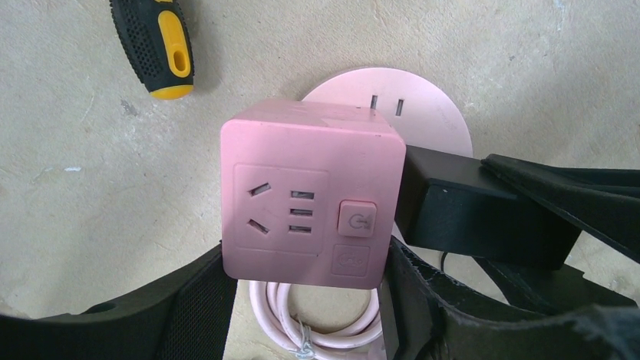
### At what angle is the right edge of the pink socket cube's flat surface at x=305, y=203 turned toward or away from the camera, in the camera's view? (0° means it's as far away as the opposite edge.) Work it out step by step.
Normal (right, down, forward): x=-0.01, y=0.35, z=-0.94
Result: 3° toward.

